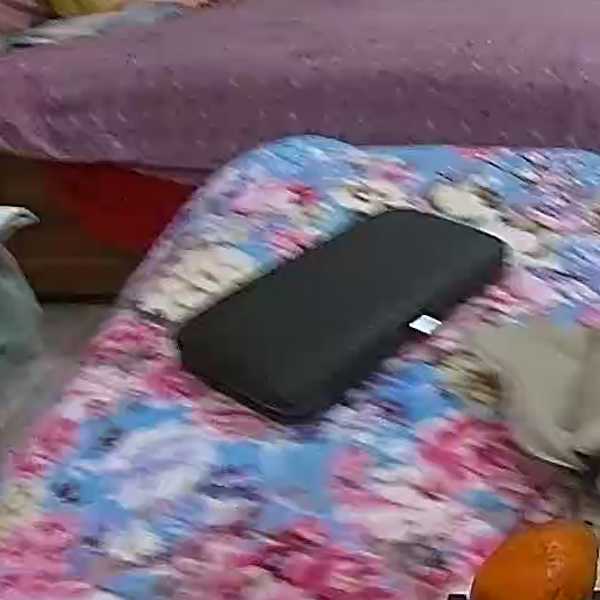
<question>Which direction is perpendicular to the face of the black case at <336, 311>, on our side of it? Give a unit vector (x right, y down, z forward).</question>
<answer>(-0.05, -0.83, -0.56)</answer>
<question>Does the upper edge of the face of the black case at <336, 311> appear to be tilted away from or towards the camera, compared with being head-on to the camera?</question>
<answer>away</answer>
